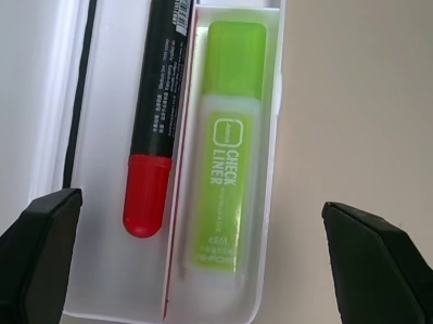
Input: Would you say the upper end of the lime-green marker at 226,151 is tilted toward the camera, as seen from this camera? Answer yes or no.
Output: No
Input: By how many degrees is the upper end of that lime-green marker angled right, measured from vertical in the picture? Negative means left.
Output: 5
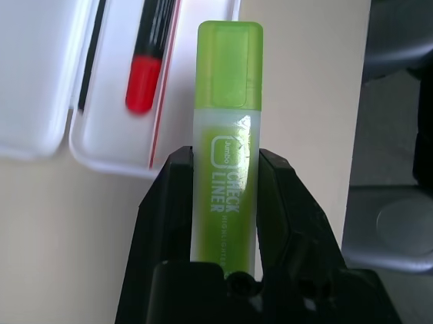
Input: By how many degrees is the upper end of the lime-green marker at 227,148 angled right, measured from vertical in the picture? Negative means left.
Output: 3
